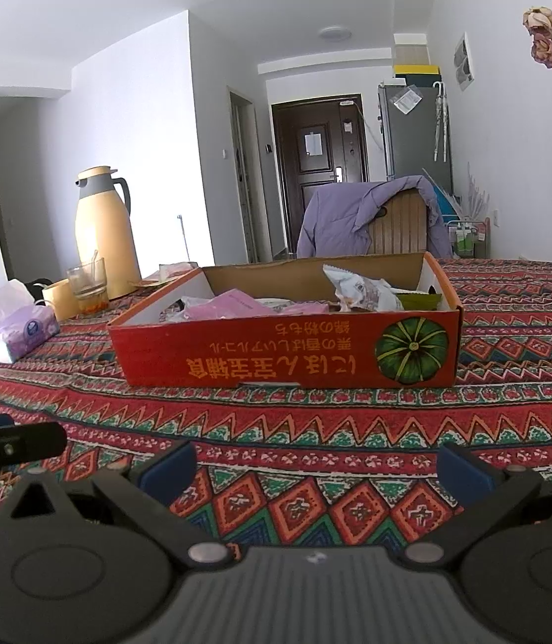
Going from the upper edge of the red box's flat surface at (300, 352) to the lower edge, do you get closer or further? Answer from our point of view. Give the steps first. Normal (right, down, forward): [-0.24, 0.43, -0.87]
Result: further
